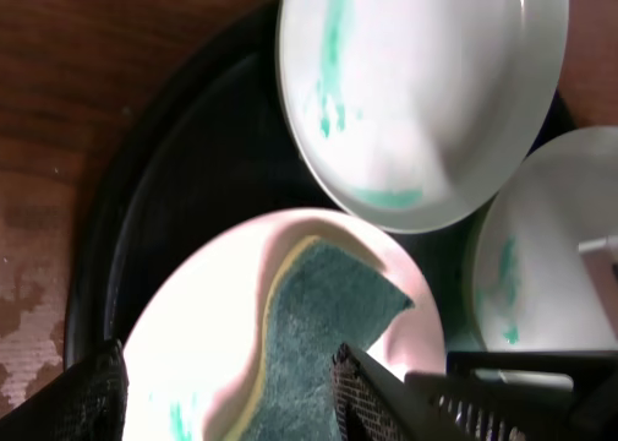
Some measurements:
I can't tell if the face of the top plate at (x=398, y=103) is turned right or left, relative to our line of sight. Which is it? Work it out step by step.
Normal (right, down, forward): [0.56, 0.18, -0.81]
Result: right
